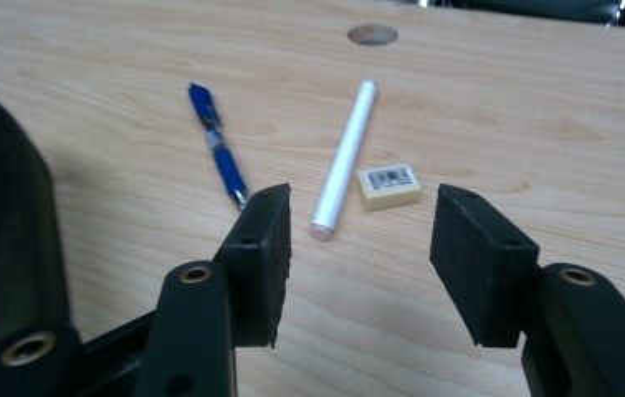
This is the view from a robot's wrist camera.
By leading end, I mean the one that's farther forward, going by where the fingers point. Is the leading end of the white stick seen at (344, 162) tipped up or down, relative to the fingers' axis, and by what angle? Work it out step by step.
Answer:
Ends: upper (370, 81); lower (318, 239)
Axis, lower to upper (right, down, forward): [0.27, -0.73, 0.63]
Fingers: [0.03, -0.31, 0.95]
Result: 31 degrees up.
